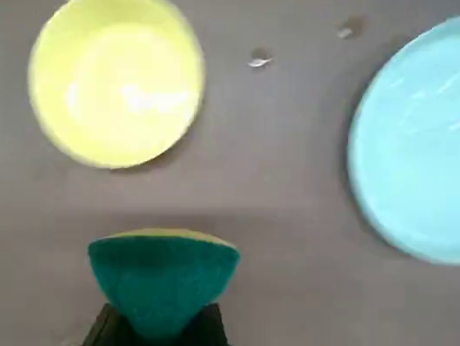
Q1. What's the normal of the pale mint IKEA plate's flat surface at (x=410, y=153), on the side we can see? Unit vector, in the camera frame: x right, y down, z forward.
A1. x=0.11, y=0.00, z=-0.99

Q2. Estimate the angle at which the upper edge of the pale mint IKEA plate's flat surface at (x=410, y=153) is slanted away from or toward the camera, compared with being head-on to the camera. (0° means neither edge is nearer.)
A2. Away by 2 degrees.

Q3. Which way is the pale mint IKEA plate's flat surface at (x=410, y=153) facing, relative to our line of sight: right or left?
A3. Right.

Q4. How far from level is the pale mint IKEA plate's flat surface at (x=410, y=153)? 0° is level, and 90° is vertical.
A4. 2 degrees.

